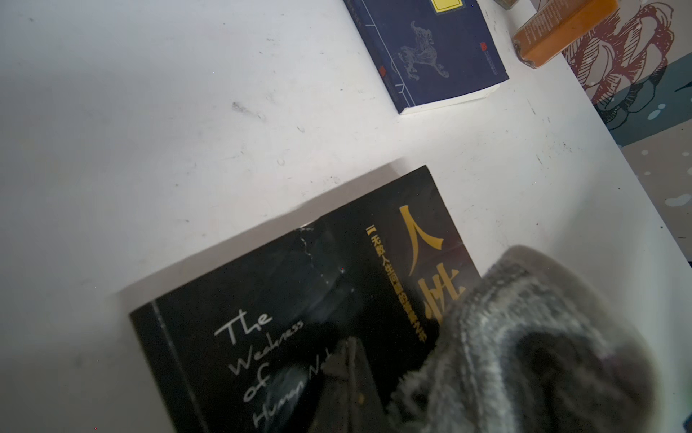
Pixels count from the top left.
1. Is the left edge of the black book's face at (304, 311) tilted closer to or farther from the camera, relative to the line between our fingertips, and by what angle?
Closer by 22°.
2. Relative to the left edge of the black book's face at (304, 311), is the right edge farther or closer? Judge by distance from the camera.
Farther.
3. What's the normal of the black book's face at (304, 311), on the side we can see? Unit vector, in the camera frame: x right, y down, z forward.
(0.38, -0.26, -0.89)
